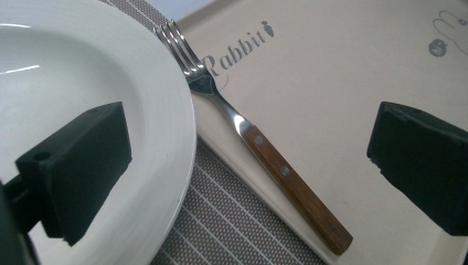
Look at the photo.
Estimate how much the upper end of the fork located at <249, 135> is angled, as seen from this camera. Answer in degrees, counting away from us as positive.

19

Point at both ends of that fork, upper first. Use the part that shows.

<157, 27> and <346, 250>

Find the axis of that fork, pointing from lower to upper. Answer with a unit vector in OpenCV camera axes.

(-0.61, -0.74, 0.29)

